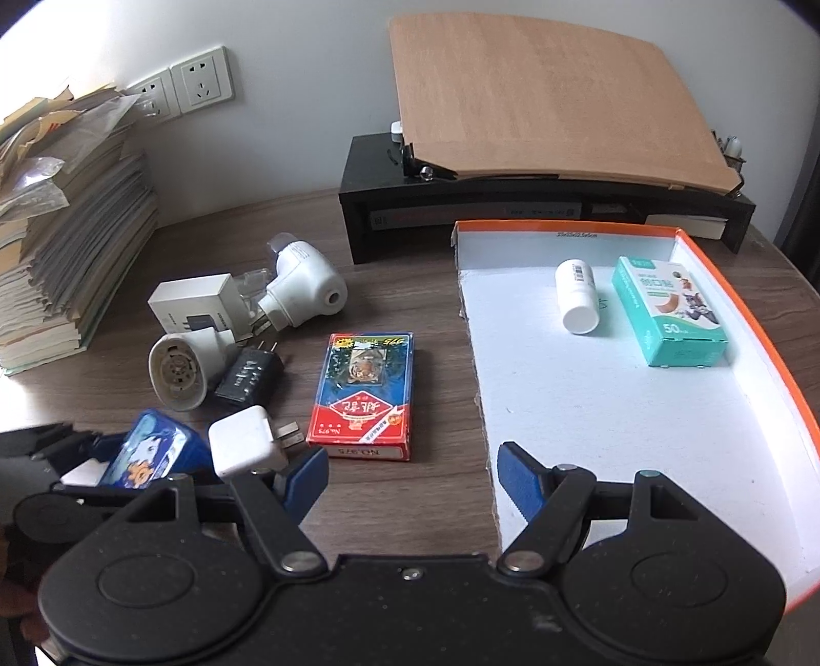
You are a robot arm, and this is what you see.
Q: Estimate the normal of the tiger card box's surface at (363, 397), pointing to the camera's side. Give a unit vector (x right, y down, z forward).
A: x=-0.08, y=-0.71, z=-0.69
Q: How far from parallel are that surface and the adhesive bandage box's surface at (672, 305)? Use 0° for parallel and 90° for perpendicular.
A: 1 degree
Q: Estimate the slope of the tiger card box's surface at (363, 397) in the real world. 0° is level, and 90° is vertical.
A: 1 degree
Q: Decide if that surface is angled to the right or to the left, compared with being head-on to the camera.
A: left
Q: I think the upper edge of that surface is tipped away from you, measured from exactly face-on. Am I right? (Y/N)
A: Y
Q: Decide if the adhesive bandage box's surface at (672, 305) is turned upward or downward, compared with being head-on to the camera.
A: up
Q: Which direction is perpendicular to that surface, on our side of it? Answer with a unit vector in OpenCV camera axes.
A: x=-0.07, y=-0.70, z=-0.71
